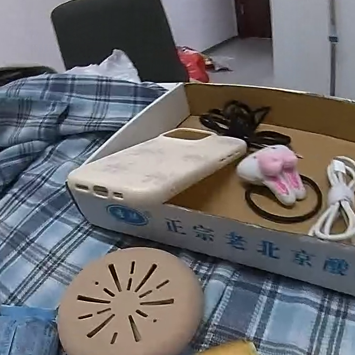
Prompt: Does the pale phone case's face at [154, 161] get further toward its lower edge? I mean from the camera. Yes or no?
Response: no

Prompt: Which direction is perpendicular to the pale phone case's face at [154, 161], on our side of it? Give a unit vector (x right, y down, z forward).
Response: [0.01, -0.93, -0.36]

